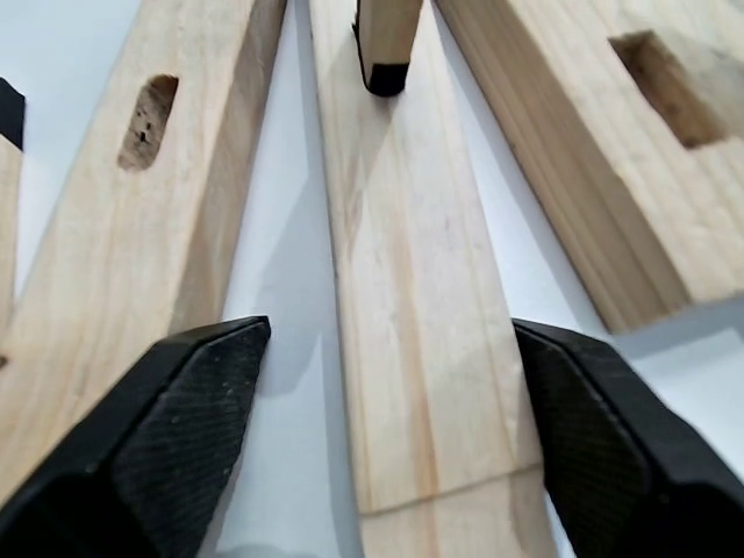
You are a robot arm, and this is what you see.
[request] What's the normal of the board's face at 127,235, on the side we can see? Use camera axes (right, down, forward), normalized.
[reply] [-0.06, -0.40, -0.91]
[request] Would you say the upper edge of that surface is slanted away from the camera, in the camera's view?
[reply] Yes
